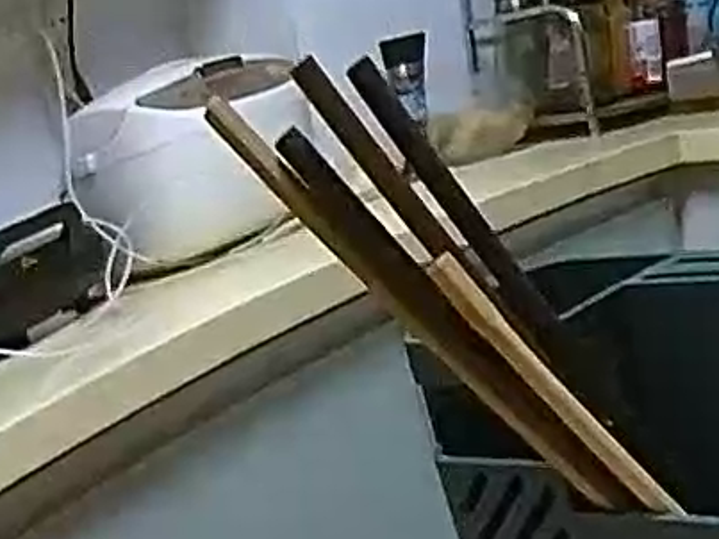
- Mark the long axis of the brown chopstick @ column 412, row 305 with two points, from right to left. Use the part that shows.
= column 626, row 506 and column 214, row 95
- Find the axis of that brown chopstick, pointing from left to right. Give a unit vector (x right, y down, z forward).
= x=0.73, y=0.68, z=-0.06
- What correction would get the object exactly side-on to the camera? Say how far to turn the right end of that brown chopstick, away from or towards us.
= 0 degrees.
